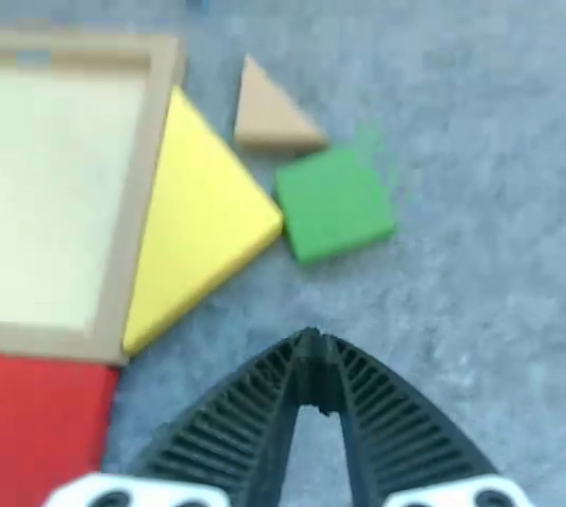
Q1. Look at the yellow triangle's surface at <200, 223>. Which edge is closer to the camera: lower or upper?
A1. The lower edge

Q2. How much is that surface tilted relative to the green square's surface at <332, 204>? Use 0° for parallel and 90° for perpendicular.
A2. 1°

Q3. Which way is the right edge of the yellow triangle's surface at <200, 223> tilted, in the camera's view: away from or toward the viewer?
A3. Toward the viewer

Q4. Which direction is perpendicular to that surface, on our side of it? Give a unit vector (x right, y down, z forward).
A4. x=-0.23, y=-0.26, z=-0.94

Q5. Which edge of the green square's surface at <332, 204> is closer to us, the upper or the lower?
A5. The lower edge

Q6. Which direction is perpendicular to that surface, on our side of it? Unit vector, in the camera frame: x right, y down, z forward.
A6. x=-0.20, y=-0.26, z=-0.95

